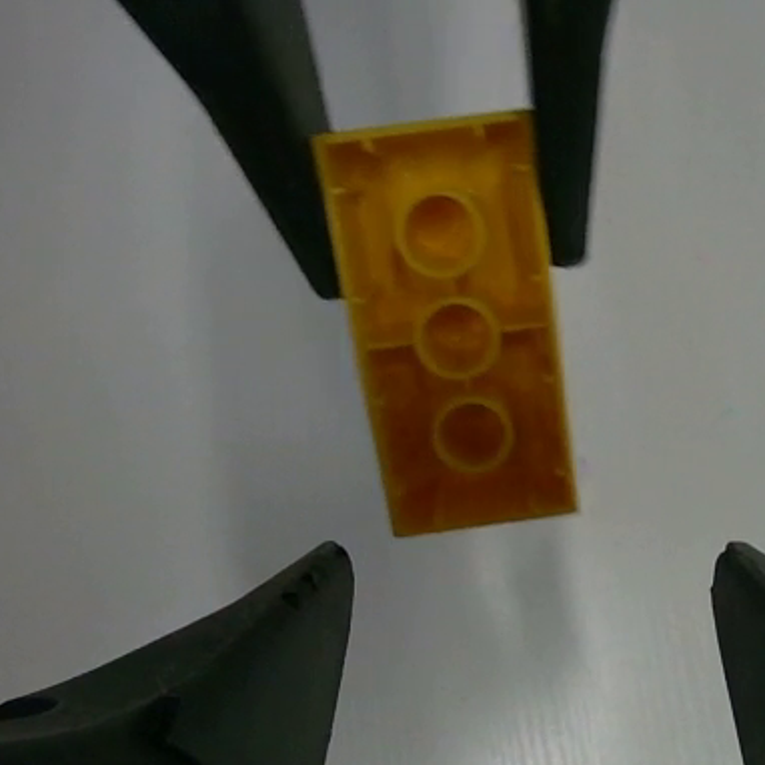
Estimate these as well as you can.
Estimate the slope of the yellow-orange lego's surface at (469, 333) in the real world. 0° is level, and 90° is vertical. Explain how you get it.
Normal (right, down, forward): (-0.12, 0.18, -0.98)
Up: (-0.08, -0.24, -0.97)
Result: 24 deg

